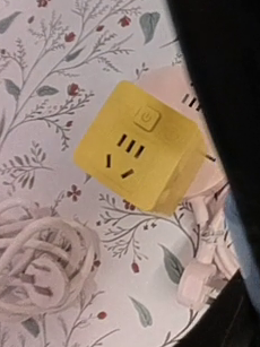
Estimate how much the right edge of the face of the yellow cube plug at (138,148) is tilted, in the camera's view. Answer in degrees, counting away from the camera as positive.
-16
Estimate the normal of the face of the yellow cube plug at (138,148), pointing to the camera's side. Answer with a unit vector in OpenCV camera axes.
[-0.29, -0.15, -0.94]
